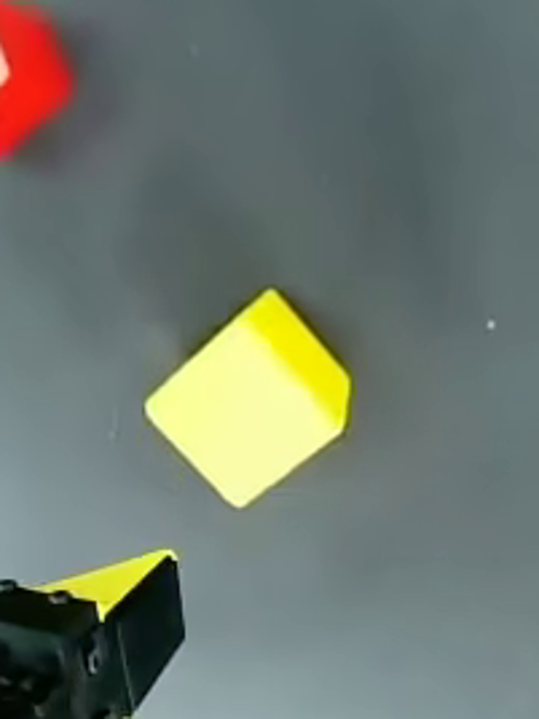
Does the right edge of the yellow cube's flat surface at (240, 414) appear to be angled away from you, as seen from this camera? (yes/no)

No.

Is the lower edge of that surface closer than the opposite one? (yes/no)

No.

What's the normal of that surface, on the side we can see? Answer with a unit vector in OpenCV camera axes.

[-0.19, 0.28, -0.94]

